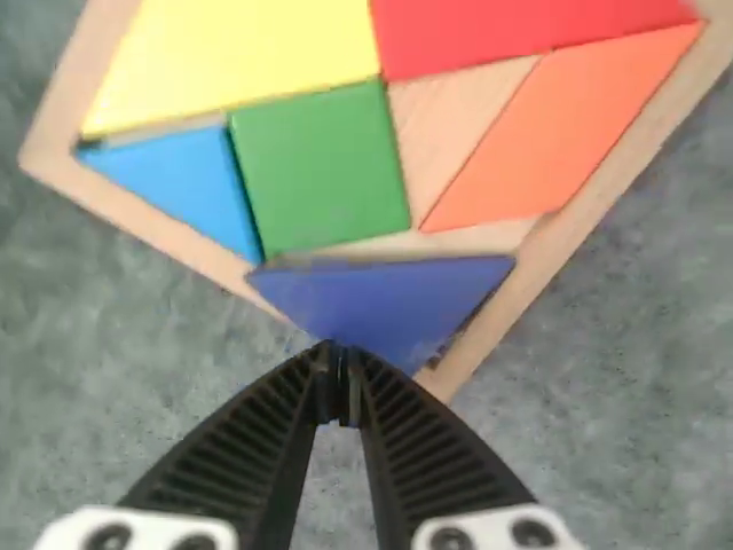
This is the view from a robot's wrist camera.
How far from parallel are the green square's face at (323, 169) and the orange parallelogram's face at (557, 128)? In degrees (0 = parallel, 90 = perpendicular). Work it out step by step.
Normal (right, down, forward): (0.01, 0.37, -0.93)
Other normal: (0.02, 0.35, -0.94)
Result: 1 deg.
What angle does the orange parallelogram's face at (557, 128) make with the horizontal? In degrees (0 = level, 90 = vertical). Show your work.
Normal (right, down, forward): (0.02, 0.35, -0.94)
Up: (0.02, 0.33, -0.94)
Result: 1 deg.
